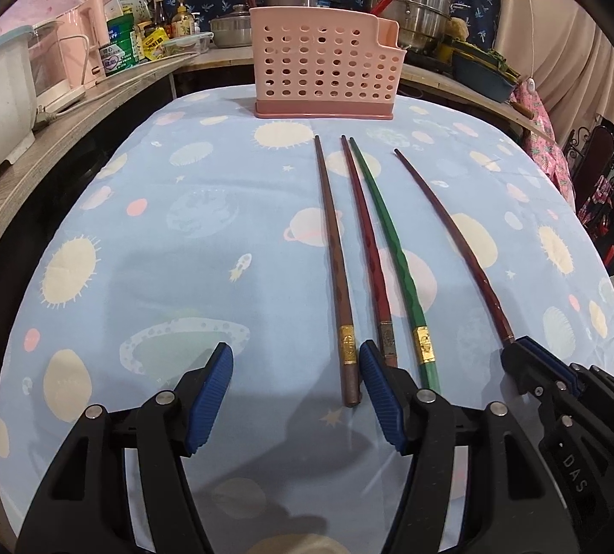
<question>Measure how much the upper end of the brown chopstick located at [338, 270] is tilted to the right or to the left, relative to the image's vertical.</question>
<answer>8 deg to the left</answer>
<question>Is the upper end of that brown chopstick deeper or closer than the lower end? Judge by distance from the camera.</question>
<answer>deeper</answer>
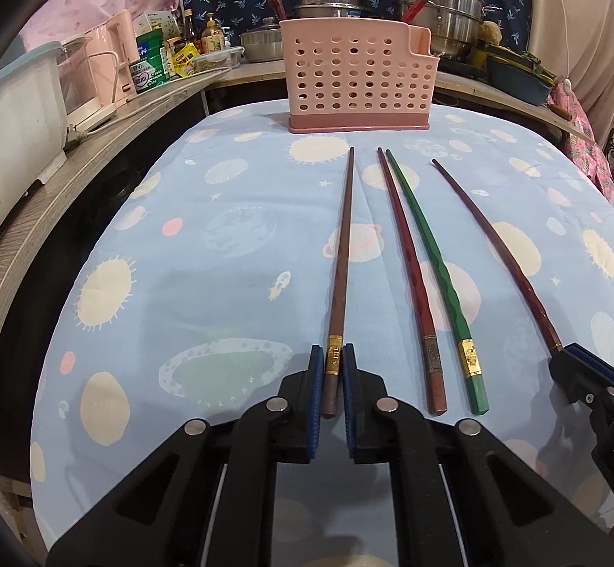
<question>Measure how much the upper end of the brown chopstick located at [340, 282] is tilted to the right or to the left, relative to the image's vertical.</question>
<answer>5 deg to the right</answer>
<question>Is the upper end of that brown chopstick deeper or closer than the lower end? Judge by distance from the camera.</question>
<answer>deeper</answer>
